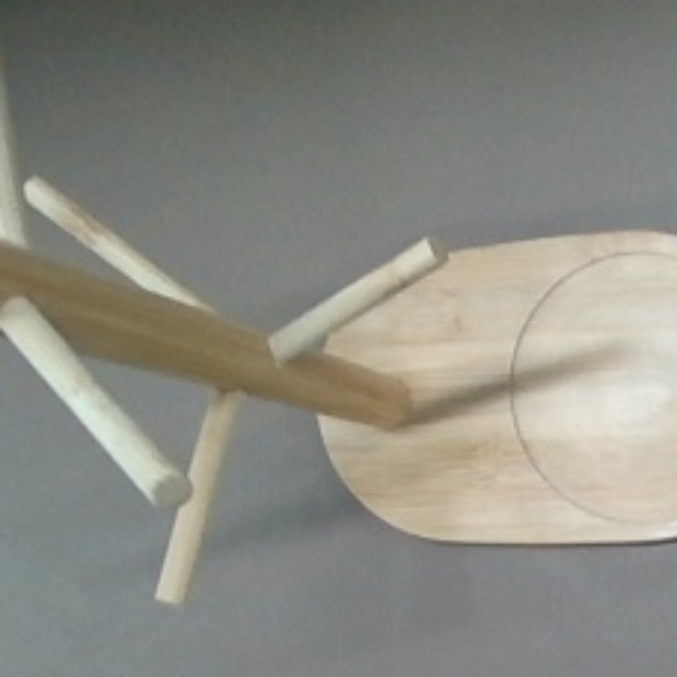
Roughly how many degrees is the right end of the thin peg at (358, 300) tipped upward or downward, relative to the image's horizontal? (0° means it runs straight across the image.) 32 degrees up
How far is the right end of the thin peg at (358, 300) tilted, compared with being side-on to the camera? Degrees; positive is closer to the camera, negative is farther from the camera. 34
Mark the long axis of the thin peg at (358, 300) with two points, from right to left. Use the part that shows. (441, 248) and (273, 353)
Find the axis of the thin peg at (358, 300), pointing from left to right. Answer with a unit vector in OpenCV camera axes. [0.68, -0.45, -0.58]
